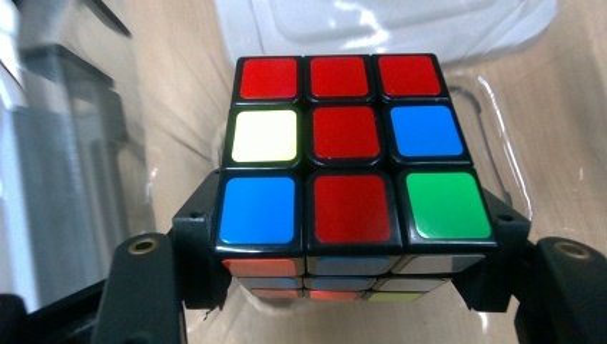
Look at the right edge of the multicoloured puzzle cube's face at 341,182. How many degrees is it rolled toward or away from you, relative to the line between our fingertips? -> 2° toward me
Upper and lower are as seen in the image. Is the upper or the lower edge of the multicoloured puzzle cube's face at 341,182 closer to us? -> the lower edge
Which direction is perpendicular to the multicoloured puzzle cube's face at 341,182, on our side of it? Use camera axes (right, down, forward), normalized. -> x=-0.03, y=-0.51, z=-0.86
